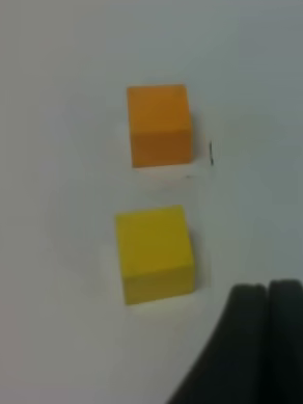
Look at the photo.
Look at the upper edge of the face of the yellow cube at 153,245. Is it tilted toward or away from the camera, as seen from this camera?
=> Away from the camera.
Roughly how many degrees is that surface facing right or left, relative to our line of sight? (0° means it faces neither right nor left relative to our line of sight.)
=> 2 deg right.
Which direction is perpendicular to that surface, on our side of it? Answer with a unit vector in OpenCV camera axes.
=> [0.03, -0.52, -0.86]
